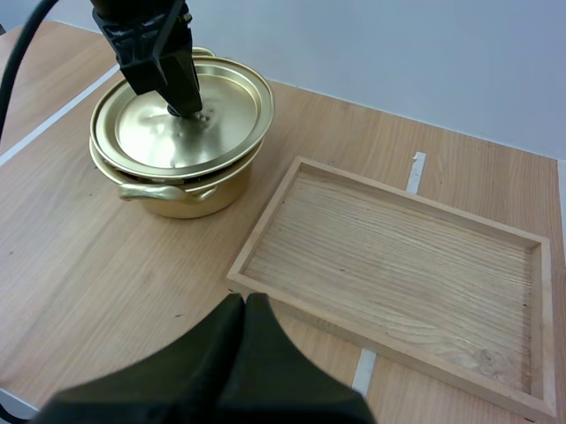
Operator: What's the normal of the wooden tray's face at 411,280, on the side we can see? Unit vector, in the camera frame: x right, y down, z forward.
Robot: x=0.02, y=-0.57, z=-0.82
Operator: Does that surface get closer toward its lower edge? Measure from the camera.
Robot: yes
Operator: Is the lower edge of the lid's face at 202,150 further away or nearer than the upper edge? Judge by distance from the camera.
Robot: nearer
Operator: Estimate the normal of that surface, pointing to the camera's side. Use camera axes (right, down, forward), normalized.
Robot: x=0.00, y=-0.57, z=-0.82
